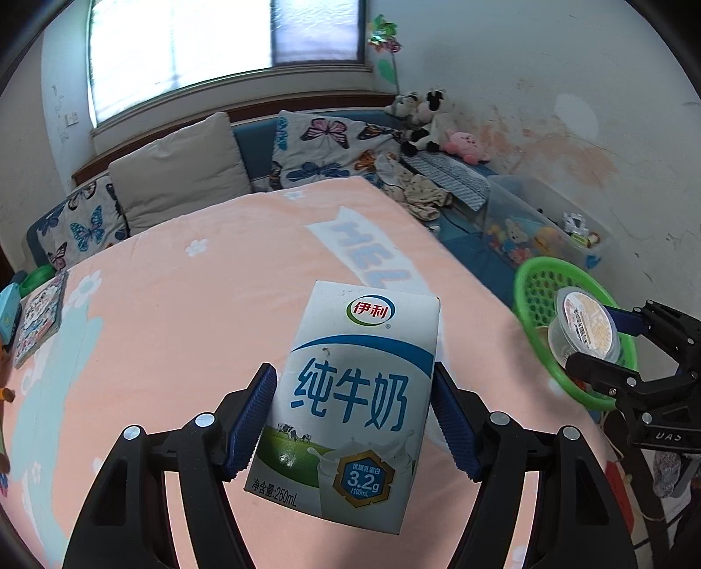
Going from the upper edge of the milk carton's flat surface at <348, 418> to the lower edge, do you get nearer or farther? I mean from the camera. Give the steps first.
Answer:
Normal (right, down, forward): [-0.08, -0.60, -0.80]
Result: nearer
